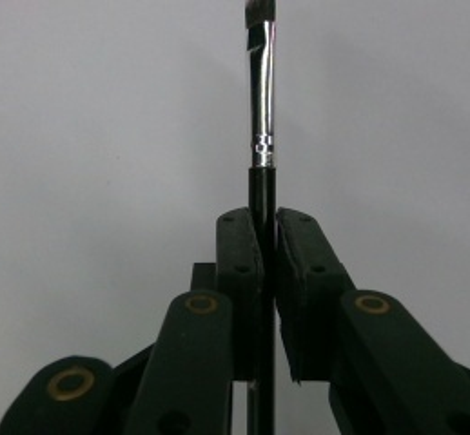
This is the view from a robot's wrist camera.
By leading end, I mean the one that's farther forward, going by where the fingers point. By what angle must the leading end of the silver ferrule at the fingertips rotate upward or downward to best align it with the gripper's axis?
Turn it 75° downward

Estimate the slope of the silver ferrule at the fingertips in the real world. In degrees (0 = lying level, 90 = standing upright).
11°

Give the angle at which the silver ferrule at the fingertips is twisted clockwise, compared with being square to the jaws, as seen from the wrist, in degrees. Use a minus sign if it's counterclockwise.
-1

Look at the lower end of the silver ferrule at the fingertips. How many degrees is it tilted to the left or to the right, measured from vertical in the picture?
0°

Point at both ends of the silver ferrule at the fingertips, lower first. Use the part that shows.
(262, 167) and (261, 22)

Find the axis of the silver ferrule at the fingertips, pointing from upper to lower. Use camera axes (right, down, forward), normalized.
[0.01, 1.00, 0.05]

